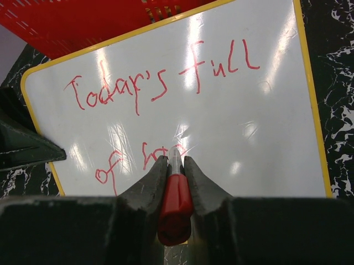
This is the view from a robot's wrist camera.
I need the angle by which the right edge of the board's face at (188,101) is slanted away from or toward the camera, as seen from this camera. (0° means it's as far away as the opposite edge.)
Toward the camera by 8 deg.
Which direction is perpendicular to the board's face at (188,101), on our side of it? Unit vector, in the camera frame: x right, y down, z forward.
[-0.19, 0.17, -0.97]
